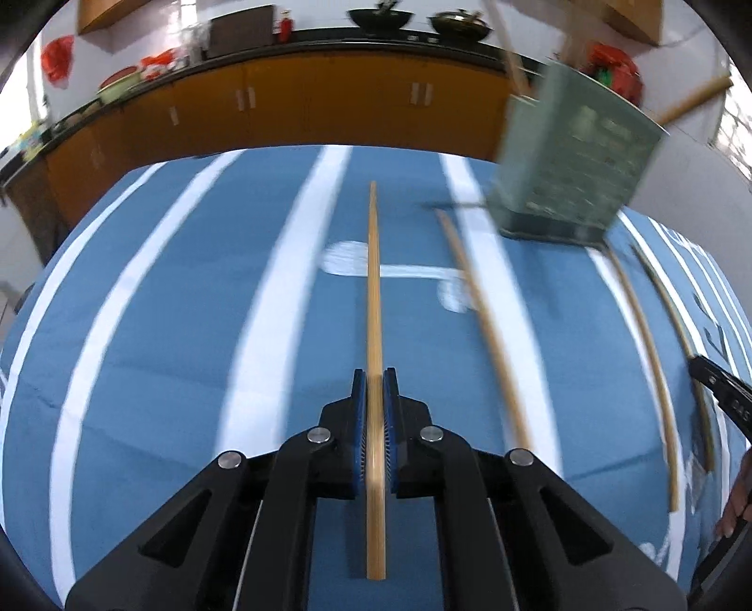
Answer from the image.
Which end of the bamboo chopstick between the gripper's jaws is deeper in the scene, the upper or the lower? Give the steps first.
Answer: Ends: upper (372, 181); lower (377, 581)
Axis, lower to upper (right, down, forward): [-0.01, -0.77, 0.64]
Result: upper
